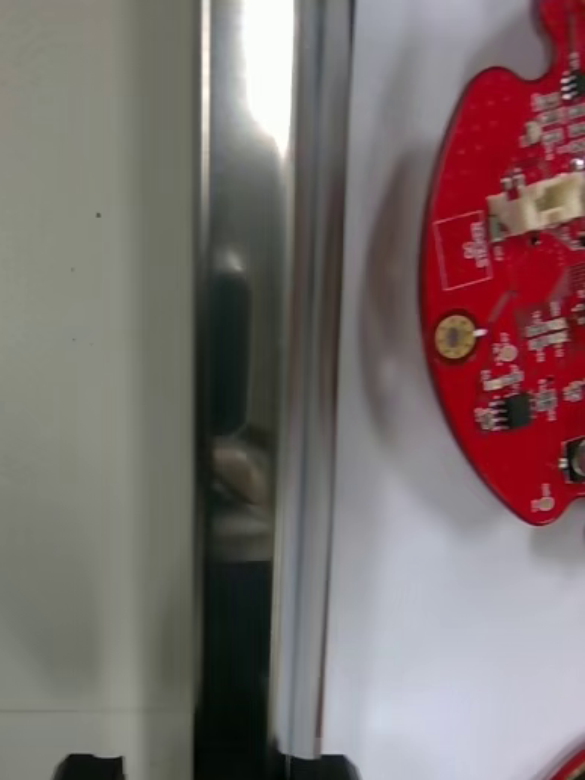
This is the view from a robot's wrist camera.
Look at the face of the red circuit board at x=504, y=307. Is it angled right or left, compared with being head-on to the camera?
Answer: Right
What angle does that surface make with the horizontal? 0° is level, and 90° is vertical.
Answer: 9°
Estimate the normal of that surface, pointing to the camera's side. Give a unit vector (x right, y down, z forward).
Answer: [0.27, 0.09, -0.96]
